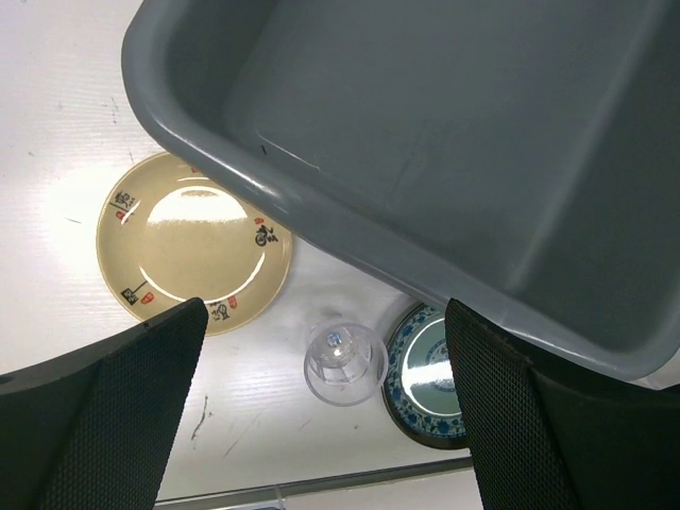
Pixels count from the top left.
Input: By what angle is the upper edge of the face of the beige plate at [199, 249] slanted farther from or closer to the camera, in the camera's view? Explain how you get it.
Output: Normal (right, down, forward): (0.18, 0.08, -0.98)
Result: closer by 4°
